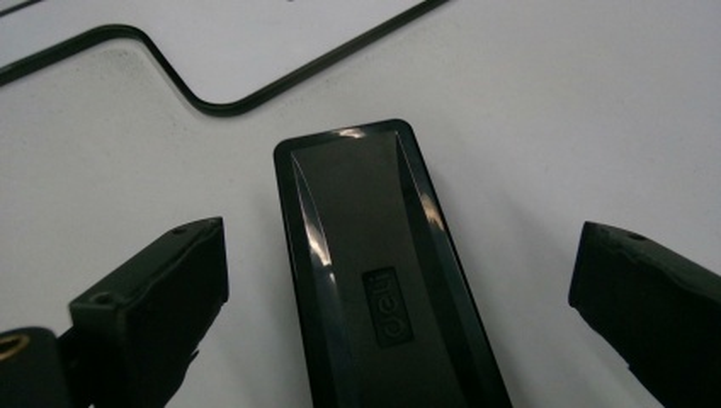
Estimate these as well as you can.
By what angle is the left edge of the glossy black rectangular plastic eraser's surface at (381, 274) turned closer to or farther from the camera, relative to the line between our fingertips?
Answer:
farther from the camera by 1 degree
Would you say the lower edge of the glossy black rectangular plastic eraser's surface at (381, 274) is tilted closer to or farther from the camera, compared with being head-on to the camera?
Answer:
closer to the camera
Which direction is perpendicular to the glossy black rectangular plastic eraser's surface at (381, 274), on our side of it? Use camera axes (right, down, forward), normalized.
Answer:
x=0.00, y=-0.41, z=-0.91
